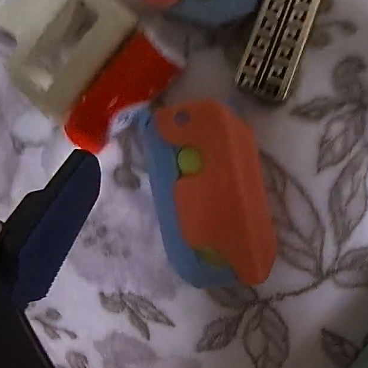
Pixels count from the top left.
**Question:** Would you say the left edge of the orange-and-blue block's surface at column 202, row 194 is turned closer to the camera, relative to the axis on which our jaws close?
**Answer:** No

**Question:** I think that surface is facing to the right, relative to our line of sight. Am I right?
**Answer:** No

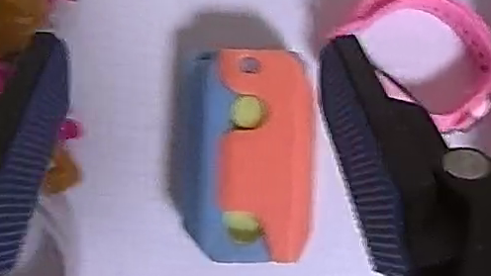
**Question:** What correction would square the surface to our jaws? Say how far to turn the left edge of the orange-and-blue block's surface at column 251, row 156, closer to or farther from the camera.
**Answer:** Turn it closer to the camera by 2 degrees

